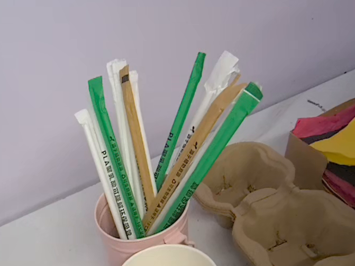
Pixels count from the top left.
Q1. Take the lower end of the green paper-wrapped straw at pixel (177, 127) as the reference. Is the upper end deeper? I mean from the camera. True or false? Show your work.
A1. Ends: upper (204, 53); lower (153, 190)
Axis, lower to upper (right, down, forward): [0.32, -0.92, -0.21]
Result: False

